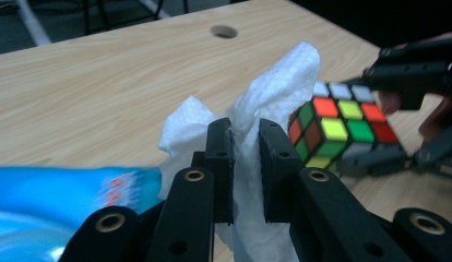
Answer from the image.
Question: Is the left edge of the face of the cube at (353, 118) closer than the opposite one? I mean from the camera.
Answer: Yes.

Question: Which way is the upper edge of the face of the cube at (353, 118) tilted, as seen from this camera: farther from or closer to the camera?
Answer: Farther.

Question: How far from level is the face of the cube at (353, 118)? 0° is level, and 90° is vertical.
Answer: 2 deg.

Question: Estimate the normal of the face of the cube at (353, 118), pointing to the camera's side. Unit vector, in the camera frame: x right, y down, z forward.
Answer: [0.16, -0.61, -0.78]

